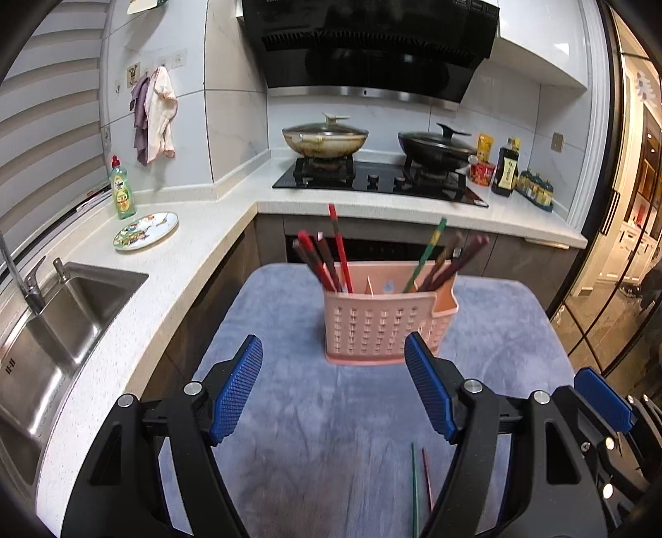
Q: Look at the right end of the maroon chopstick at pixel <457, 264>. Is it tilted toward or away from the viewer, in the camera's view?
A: Toward.
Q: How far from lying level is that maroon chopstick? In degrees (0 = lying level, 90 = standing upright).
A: 64°.
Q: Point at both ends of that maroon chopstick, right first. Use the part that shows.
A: <487, 235> and <427, 291>
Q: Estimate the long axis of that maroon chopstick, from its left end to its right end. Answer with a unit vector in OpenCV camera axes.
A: (0.38, -0.59, -0.71)
